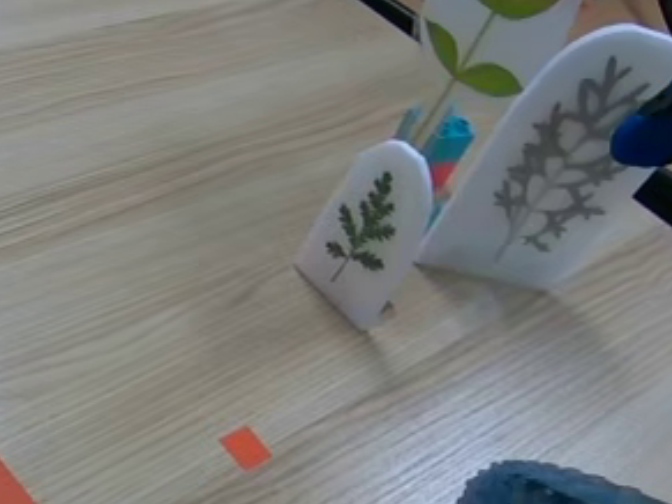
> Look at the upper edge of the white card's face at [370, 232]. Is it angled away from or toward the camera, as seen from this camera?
Toward.
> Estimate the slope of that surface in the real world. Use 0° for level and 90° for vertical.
88°.
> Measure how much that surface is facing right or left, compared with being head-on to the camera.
Left by 37°.
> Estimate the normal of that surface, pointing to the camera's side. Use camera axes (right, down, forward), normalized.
[-0.60, 0.28, -0.75]
